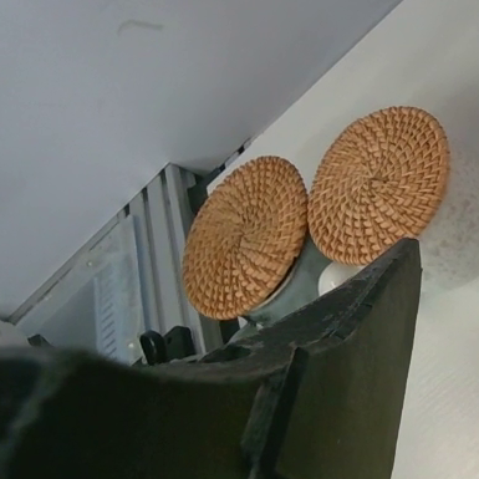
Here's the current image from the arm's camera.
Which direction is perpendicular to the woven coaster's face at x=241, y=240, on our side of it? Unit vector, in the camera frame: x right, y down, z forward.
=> (-0.77, -0.31, -0.56)
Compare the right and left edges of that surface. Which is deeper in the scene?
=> The left edge
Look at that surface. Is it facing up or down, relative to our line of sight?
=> Up
